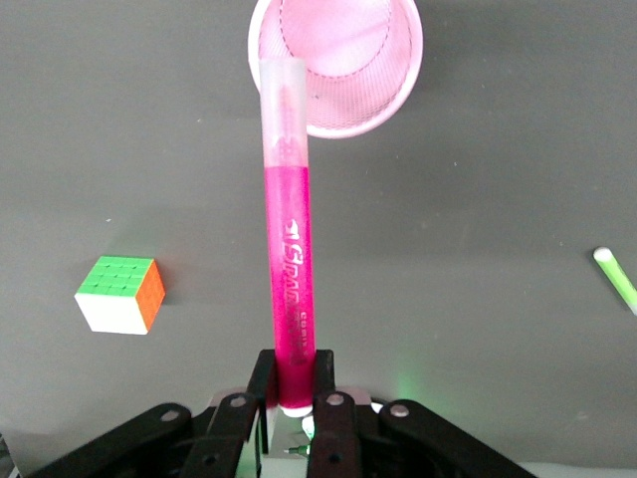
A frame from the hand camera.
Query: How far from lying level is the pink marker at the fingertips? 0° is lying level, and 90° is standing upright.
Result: 29 deg
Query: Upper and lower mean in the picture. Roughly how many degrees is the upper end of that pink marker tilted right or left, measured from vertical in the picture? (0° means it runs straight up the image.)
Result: Left by 3 deg
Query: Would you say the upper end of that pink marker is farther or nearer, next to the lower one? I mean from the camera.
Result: Nearer
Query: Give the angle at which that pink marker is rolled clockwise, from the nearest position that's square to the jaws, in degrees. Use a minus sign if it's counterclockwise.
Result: -1
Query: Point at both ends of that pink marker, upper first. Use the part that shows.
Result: <279, 59> and <299, 415>
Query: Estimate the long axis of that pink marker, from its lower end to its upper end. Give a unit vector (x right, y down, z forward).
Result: x=-0.04, y=-0.98, z=-0.17
